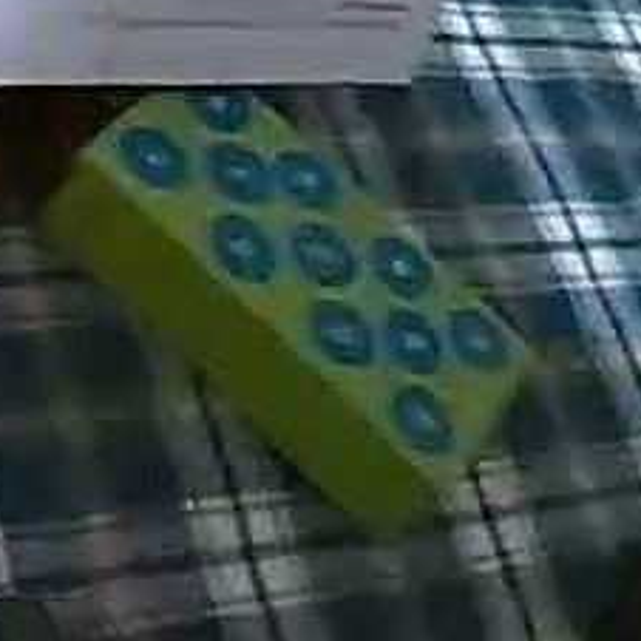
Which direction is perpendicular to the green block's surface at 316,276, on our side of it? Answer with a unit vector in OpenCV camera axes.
(0.48, -0.54, -0.69)

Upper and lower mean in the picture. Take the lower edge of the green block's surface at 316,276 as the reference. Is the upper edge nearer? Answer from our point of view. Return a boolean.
False

